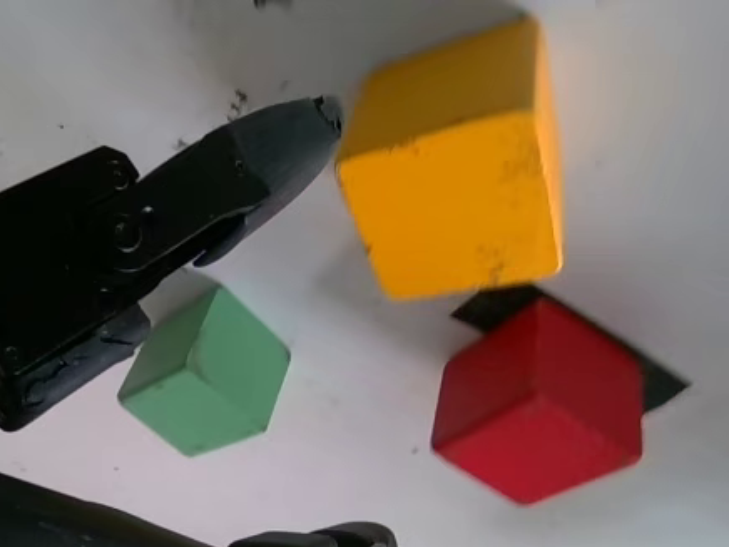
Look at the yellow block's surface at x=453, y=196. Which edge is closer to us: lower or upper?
upper
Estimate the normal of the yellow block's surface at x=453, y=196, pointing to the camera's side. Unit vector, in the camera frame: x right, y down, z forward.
(-0.16, 0.61, -0.78)
